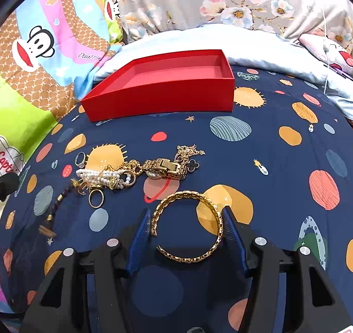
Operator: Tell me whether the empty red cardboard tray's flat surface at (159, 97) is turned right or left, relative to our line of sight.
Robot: Left
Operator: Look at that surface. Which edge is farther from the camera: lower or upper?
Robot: The lower edge
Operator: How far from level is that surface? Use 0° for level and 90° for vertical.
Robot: 89°
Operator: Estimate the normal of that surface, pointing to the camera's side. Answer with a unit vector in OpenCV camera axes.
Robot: (-0.15, 0.80, -0.59)
